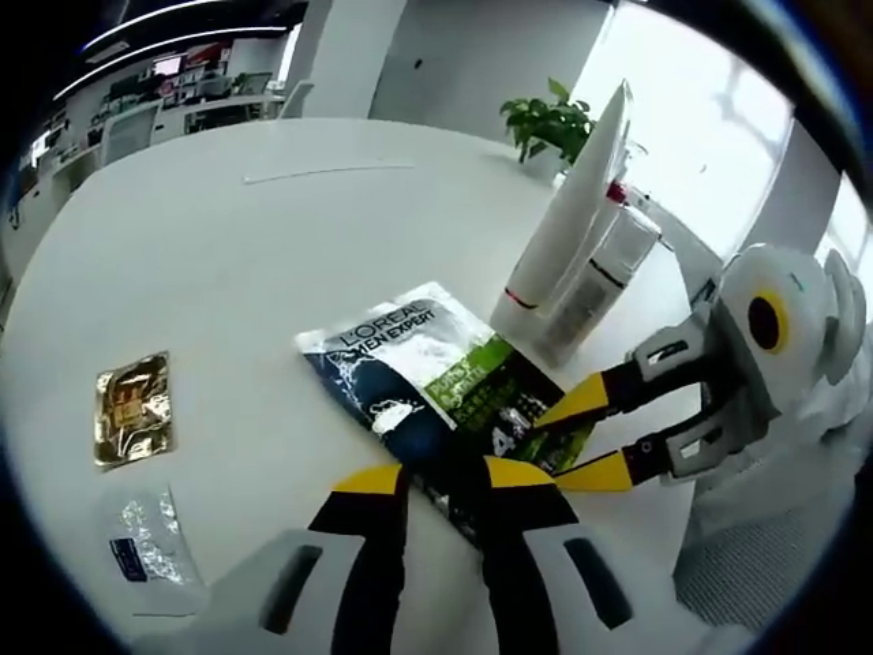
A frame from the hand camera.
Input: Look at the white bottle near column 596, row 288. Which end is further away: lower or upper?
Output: lower
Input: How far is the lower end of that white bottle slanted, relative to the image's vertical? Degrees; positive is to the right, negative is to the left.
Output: -34
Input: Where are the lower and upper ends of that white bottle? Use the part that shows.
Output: column 543, row 359 and column 642, row 214
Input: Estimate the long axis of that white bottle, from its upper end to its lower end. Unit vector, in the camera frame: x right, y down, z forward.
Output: x=-0.30, y=0.71, z=0.64
